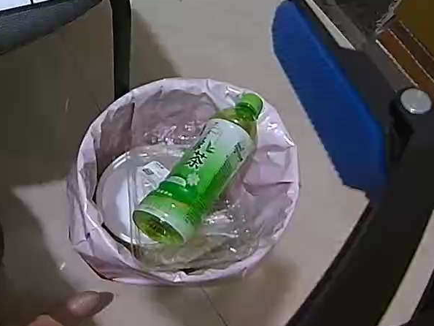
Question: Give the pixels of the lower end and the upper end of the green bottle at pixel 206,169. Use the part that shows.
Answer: 152,239 and 255,94

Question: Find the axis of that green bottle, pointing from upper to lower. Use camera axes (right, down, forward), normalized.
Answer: (-0.46, 0.74, -0.48)

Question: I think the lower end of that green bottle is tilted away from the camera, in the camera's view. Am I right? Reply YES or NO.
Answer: NO

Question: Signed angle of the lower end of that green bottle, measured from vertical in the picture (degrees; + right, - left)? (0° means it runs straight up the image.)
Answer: -35

